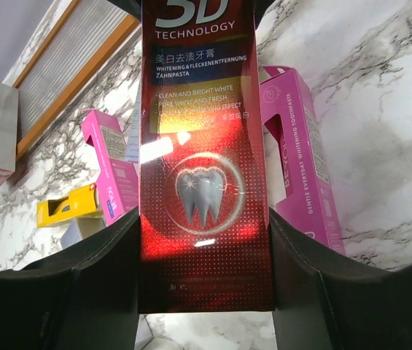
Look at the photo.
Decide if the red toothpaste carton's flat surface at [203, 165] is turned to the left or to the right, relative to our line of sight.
To the left

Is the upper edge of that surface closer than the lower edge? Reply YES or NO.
NO

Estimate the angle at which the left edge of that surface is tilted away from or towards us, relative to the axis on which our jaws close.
5 degrees away from us

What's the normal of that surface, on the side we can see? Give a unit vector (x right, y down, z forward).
x=-0.15, y=-0.18, z=-0.97

